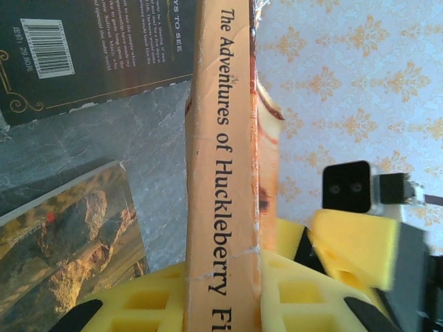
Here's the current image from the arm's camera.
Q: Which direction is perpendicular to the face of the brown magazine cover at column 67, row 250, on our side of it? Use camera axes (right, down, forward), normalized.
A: (0.92, 0.09, -0.39)
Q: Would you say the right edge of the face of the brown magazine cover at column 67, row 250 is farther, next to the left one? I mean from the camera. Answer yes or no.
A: Yes.
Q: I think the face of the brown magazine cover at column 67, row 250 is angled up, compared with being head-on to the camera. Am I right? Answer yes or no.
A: No.
